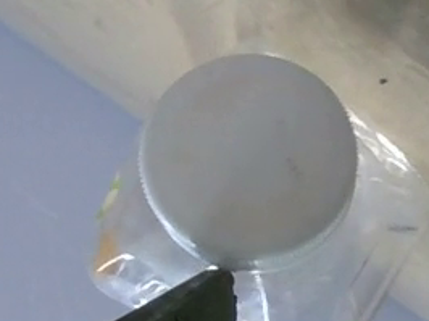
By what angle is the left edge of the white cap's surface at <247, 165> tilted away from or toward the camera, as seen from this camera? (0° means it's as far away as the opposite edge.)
6 degrees away from the camera
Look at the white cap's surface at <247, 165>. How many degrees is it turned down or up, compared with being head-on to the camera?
8 degrees up
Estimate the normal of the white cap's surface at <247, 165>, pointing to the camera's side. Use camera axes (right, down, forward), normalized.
(-0.14, -0.15, -0.98)
